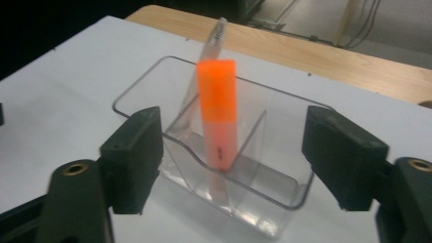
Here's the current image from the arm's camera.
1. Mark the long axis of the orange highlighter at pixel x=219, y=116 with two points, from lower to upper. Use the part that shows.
x=224, y=172 and x=214, y=59
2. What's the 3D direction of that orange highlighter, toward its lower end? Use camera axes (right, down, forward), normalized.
(0.08, 0.86, 0.50)
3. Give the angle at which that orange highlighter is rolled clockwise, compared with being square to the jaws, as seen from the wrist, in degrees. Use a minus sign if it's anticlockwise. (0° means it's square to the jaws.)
-5
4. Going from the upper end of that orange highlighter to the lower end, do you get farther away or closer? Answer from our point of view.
farther away
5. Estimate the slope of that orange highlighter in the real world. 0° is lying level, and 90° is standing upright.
68°
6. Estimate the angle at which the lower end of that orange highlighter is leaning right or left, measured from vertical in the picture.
5° right
